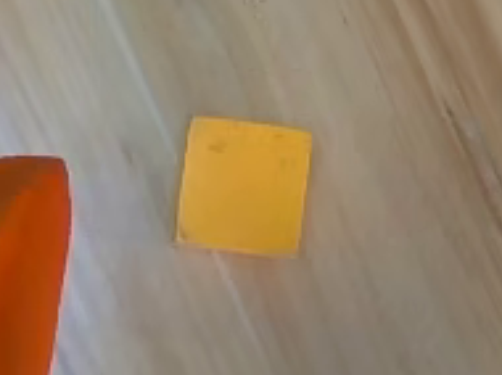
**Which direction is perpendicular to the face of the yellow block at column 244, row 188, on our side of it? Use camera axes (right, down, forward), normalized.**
x=0.08, y=0.02, z=-1.00

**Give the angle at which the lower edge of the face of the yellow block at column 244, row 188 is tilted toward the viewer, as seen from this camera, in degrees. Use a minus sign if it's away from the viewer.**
-1

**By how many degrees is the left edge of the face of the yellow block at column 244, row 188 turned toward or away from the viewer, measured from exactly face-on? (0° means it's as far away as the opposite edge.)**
4 degrees toward

